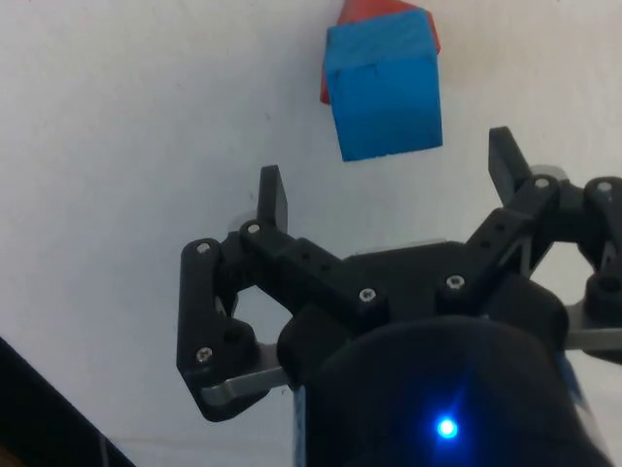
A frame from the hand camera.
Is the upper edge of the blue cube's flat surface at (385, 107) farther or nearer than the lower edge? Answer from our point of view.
nearer
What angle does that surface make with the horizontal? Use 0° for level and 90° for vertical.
2°
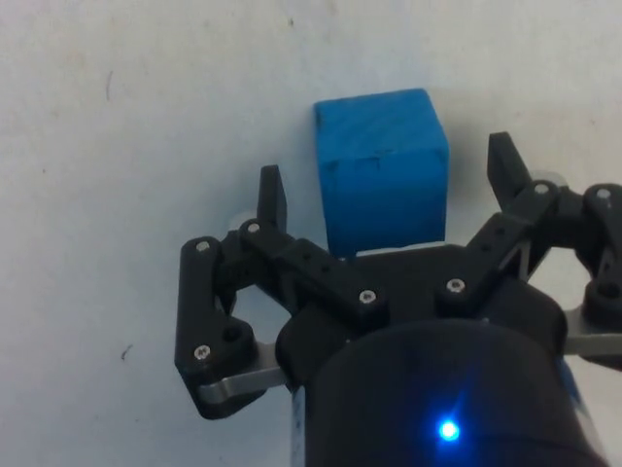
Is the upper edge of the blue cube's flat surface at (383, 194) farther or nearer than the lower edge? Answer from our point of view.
nearer
